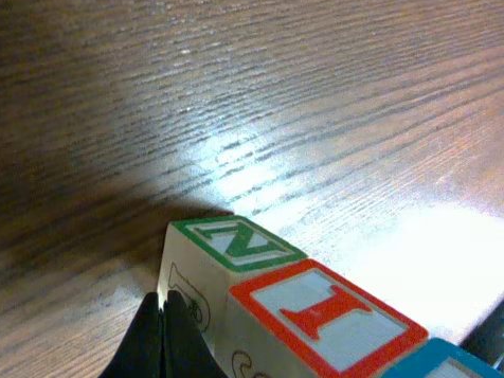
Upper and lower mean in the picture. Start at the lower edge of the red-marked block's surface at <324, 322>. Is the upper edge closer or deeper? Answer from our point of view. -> deeper
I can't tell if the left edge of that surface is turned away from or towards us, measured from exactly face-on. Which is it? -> towards
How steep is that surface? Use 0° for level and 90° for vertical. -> 88 degrees
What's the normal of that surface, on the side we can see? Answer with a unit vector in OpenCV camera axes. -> x=0.16, y=-0.93, z=-0.32
